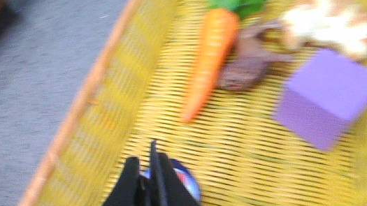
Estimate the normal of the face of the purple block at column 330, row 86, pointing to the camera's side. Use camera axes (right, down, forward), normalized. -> (0.01, -0.54, -0.84)
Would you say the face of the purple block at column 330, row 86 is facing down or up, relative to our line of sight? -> up
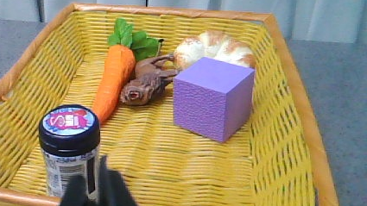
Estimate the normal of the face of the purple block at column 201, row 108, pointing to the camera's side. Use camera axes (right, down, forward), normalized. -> (-0.52, 0.45, -0.73)
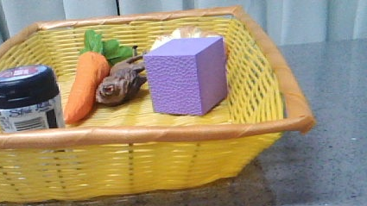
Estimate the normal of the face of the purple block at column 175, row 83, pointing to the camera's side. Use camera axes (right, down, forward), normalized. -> (-0.47, 0.38, -0.80)
